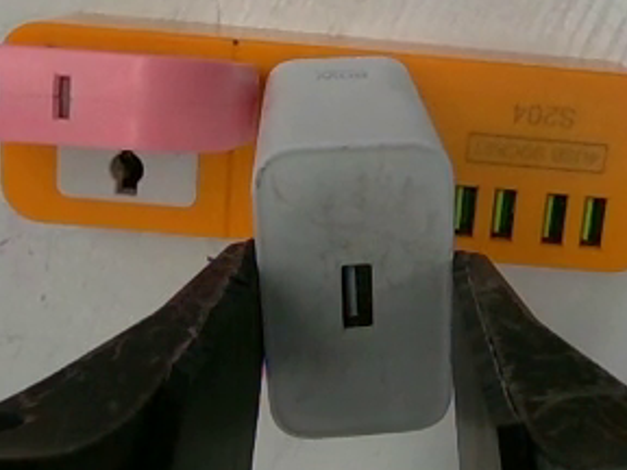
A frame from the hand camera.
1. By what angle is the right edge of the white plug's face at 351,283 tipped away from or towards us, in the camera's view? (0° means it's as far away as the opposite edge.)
3 degrees away.
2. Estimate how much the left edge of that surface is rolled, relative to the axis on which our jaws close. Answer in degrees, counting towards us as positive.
6
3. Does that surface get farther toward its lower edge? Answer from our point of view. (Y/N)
Y
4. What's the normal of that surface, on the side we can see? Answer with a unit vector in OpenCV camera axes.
x=0.01, y=0.36, z=-0.93
